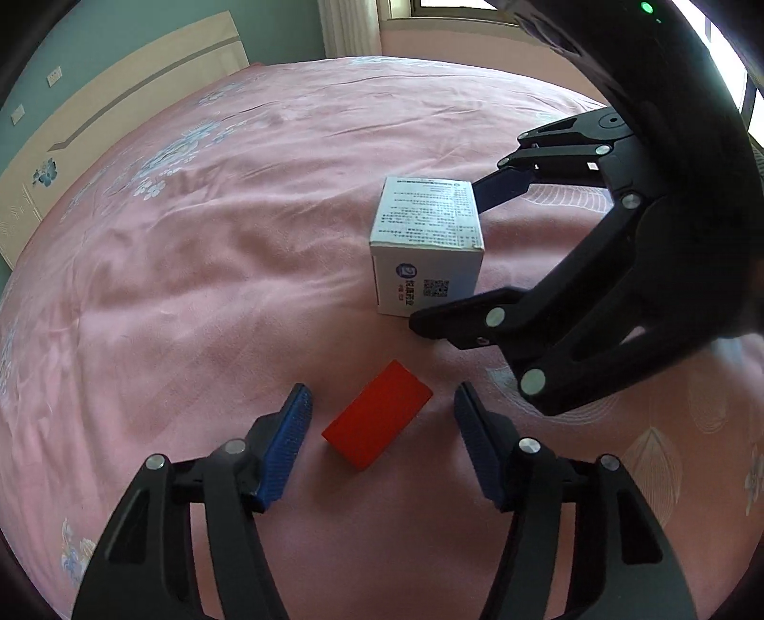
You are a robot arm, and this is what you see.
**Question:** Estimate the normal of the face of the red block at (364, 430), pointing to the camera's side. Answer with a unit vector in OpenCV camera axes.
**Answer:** (0.05, -0.36, -0.93)

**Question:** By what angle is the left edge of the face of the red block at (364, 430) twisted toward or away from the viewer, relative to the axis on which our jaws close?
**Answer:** 3° toward.

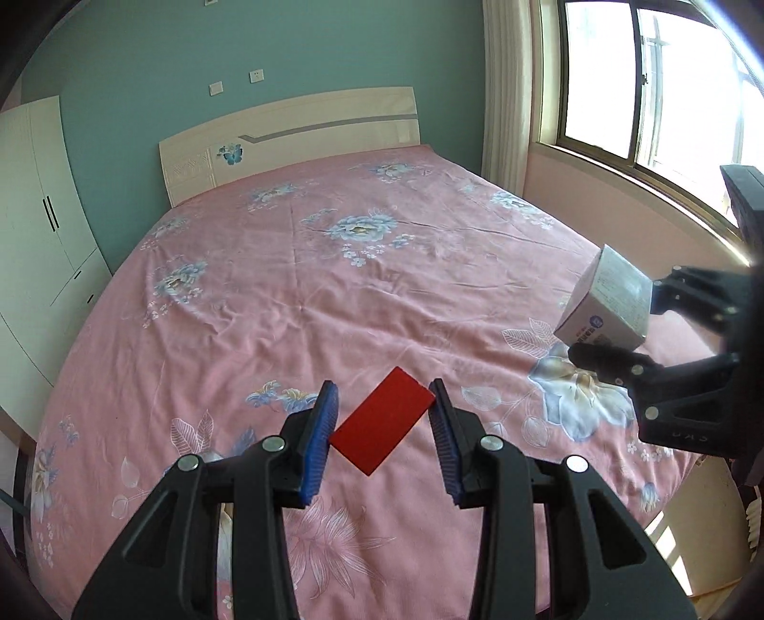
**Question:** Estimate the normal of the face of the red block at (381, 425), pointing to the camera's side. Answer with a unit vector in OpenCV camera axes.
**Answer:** (0.04, -0.49, -0.87)

